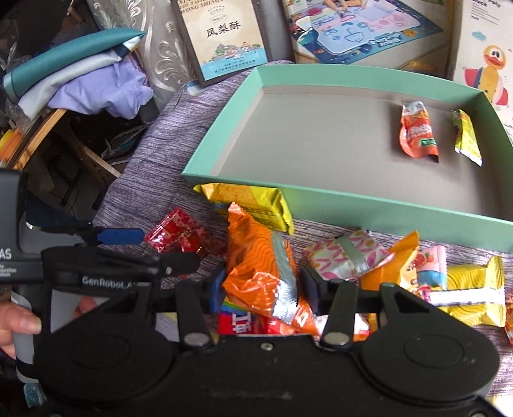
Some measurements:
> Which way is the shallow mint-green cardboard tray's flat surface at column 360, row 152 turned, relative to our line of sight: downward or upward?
Up
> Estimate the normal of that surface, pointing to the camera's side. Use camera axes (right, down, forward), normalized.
x=-0.28, y=-0.50, z=-0.82
